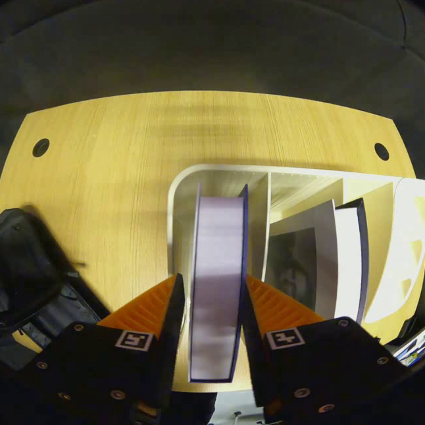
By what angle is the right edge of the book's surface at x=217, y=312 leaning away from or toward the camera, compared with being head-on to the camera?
2° away.

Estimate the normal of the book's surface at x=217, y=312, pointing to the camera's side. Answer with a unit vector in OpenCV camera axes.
x=0.01, y=-0.24, z=-0.97

